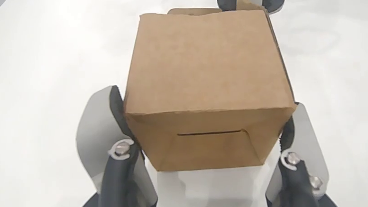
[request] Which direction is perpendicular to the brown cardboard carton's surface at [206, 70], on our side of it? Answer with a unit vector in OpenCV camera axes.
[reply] x=-0.12, y=-0.56, z=-0.82
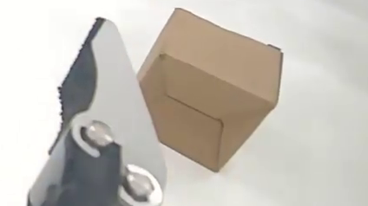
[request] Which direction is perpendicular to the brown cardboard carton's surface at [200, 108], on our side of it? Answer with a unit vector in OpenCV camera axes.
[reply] x=-0.19, y=0.53, z=-0.83
